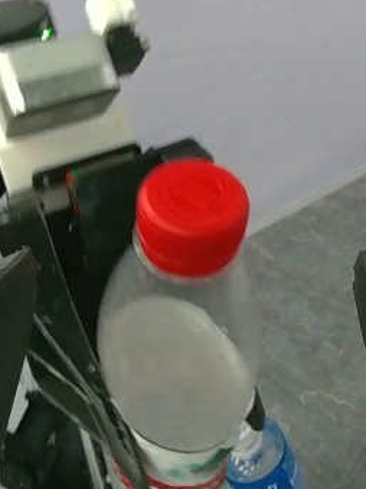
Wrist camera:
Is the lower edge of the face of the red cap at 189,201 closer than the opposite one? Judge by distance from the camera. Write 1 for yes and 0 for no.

1

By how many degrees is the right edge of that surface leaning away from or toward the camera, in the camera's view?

toward by 3°

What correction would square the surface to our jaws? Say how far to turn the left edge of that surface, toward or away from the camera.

turn it toward the camera by 1°

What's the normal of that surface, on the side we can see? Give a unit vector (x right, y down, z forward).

x=-0.05, y=-0.59, z=-0.80

